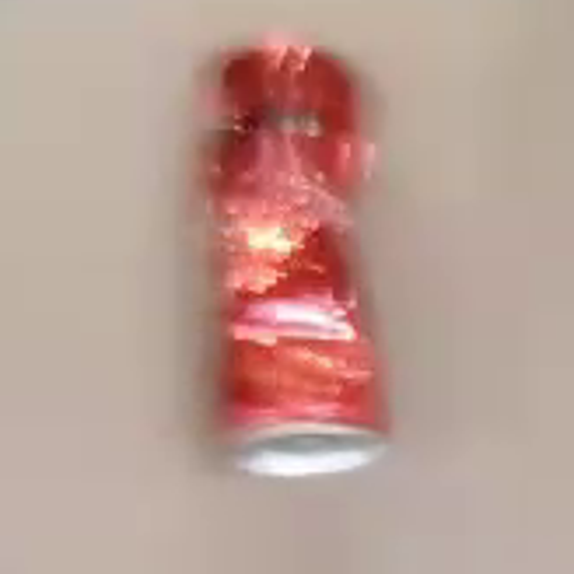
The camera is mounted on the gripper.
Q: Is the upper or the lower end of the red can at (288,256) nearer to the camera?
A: The lower end
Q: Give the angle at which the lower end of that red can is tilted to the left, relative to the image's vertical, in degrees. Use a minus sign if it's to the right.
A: -3
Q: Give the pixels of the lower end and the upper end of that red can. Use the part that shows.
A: (305,476) and (279,35)
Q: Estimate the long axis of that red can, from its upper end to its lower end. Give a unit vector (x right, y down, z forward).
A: [0.07, 0.94, -0.34]
